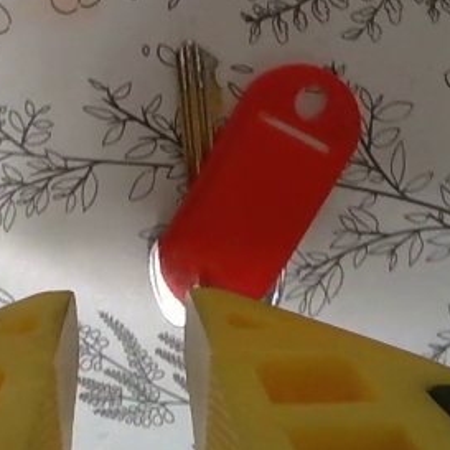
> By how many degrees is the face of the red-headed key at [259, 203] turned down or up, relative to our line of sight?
down by 20 degrees
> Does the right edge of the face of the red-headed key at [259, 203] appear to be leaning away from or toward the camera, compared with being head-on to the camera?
away from the camera
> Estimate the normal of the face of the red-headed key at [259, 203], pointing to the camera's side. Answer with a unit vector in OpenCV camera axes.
(0.12, 0.38, -0.92)
